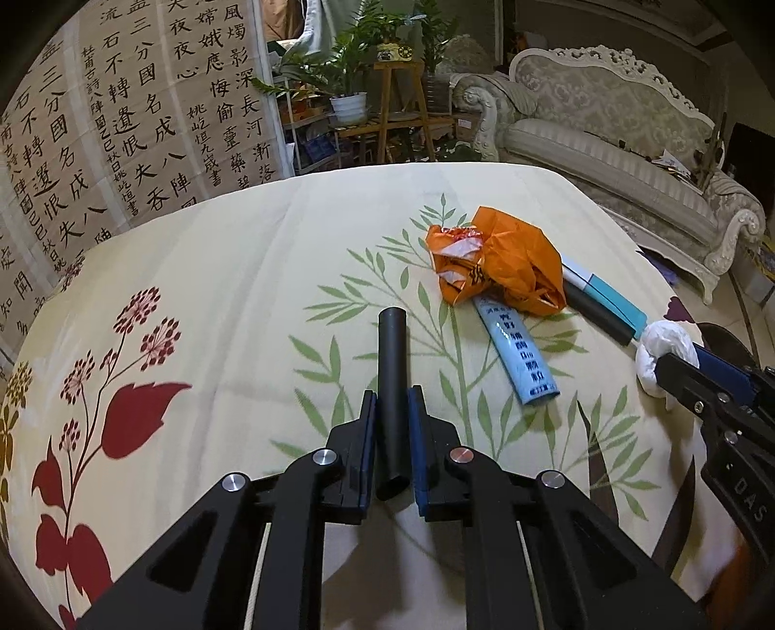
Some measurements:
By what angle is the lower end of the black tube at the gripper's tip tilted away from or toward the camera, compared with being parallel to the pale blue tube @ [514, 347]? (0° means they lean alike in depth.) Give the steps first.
Ends: lower [393, 500]; upper [391, 307]
Axis, upper to lower (right, down, forward): [0.00, 0.71, -0.71]
Other ends: lower [543, 403]; upper [483, 291]
Other axis, upper to lower: [0.13, 0.65, -0.75]
Result: 3° away from the camera

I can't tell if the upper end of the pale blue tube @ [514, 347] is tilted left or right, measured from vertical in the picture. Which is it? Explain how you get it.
Ends: upper [483, 291]; lower [543, 403]
Result: left

